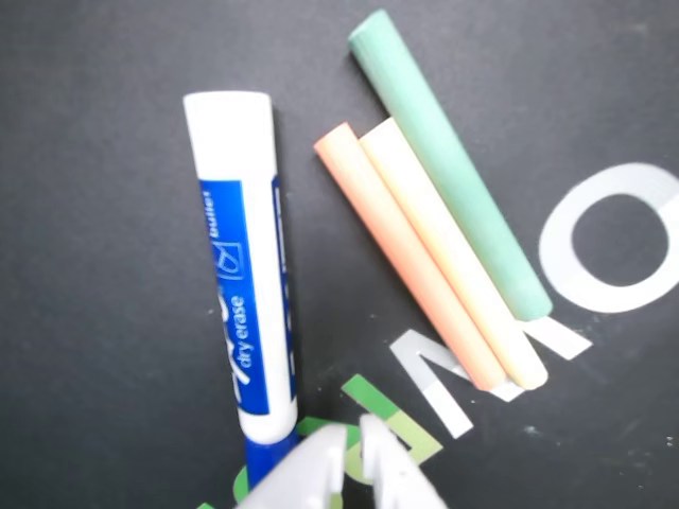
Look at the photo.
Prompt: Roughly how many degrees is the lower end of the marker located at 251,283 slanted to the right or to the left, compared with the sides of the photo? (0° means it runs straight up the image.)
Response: right by 8 deg

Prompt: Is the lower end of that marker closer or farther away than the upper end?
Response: farther away

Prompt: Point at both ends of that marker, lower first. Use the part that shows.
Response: 278,480 and 224,92

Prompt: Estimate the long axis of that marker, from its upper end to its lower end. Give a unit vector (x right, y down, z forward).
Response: (0.05, 0.94, 0.33)

